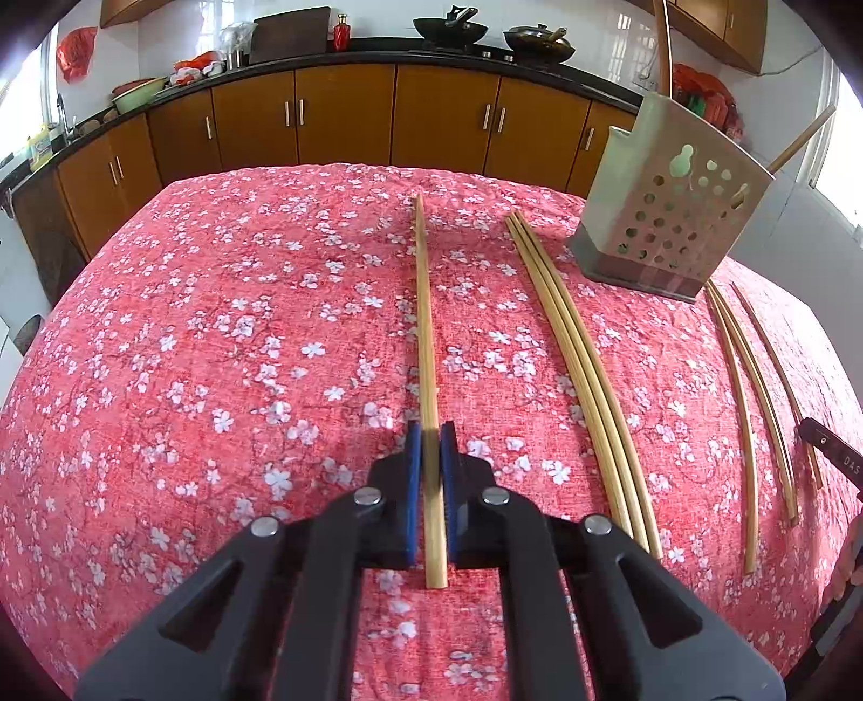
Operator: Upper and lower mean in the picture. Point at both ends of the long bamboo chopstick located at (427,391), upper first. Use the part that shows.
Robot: (419,192) and (437,588)
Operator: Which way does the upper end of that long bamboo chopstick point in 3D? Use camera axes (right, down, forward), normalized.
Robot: (-0.04, -0.77, 0.64)
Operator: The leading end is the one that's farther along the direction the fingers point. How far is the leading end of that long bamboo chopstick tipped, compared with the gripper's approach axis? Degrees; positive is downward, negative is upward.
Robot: -35
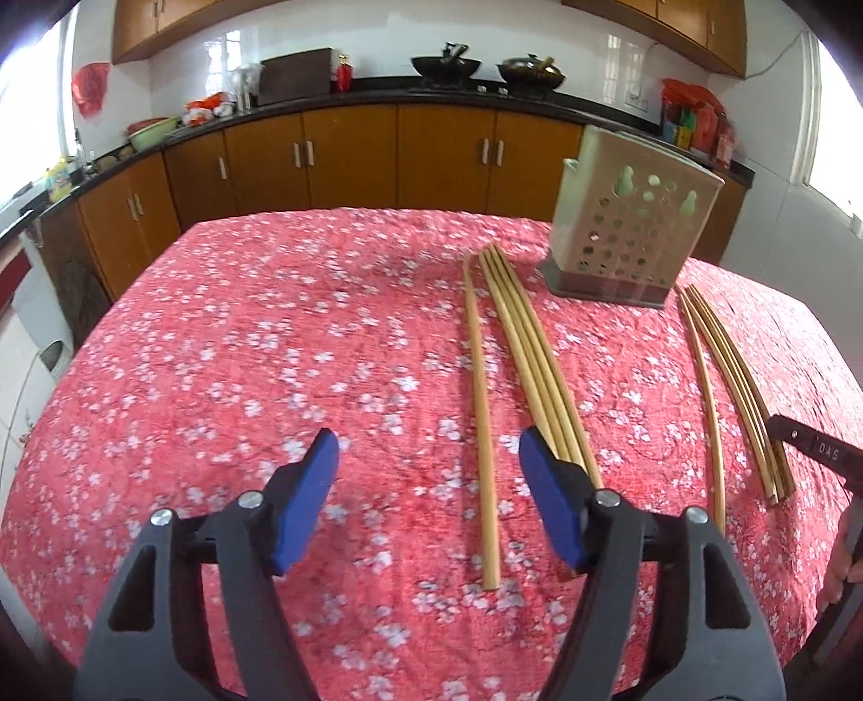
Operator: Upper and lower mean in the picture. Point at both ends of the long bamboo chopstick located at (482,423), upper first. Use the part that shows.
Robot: (465,253) and (491,590)
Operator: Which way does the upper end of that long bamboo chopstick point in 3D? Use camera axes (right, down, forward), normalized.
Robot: (0.03, -0.71, 0.71)
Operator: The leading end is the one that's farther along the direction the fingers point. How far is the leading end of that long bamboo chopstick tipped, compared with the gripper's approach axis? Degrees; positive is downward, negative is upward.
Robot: -30
